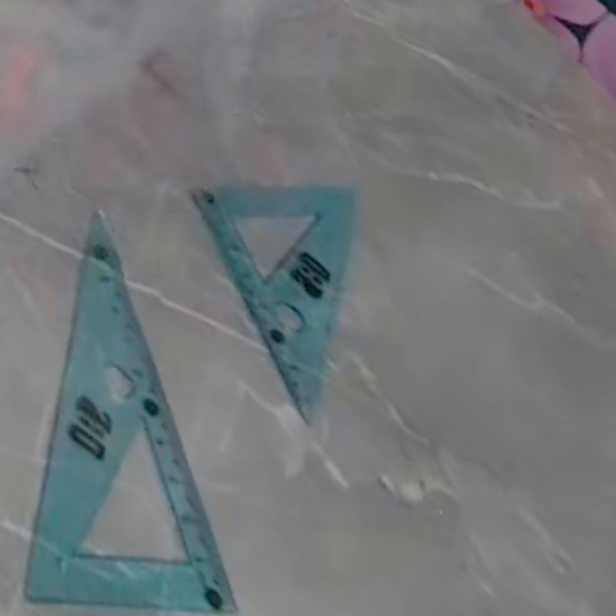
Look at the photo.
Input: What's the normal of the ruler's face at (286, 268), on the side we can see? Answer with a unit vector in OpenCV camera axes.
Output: (0.59, -0.47, -0.66)
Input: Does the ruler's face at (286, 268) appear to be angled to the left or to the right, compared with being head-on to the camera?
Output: right
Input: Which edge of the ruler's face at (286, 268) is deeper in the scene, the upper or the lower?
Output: upper
